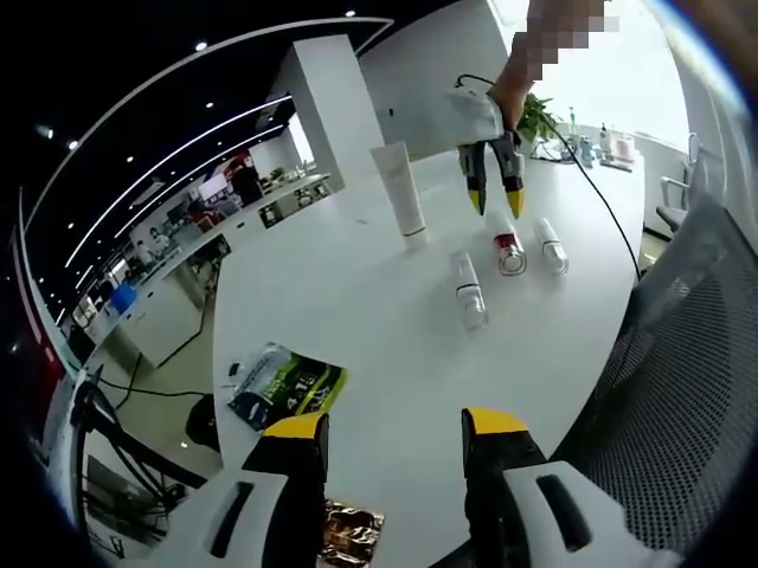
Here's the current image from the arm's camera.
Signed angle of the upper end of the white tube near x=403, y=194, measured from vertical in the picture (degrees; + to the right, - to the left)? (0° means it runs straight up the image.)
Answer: -17
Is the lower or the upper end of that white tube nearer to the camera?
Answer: The upper end.
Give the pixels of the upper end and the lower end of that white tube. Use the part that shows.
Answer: x=387, y=144 and x=418, y=246
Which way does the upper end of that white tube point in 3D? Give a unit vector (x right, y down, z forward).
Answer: (-0.32, -0.82, -0.48)
